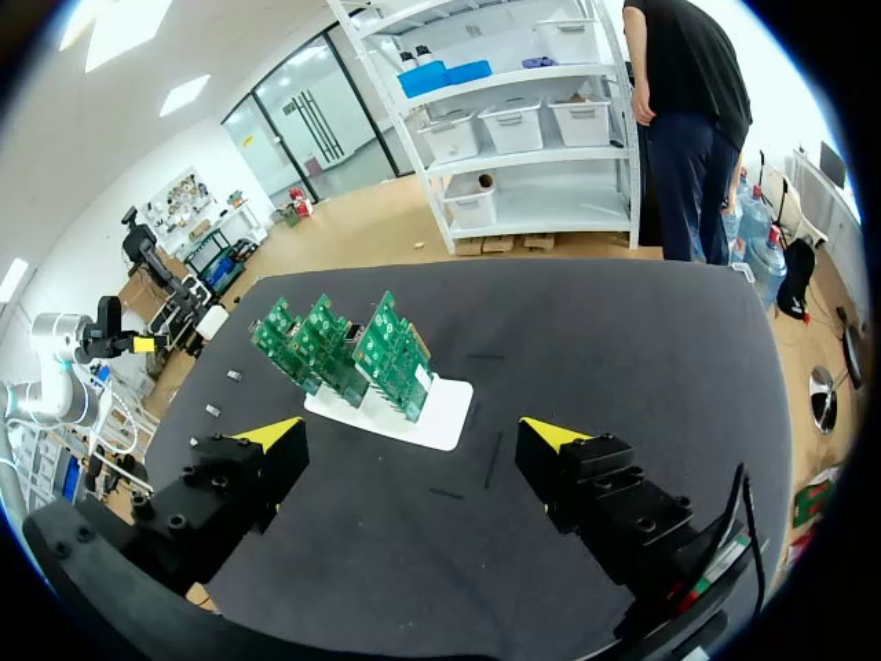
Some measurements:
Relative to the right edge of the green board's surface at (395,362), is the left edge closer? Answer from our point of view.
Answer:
yep
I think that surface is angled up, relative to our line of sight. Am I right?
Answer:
nope
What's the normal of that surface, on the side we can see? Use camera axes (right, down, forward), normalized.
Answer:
(0.90, 0.09, -0.43)
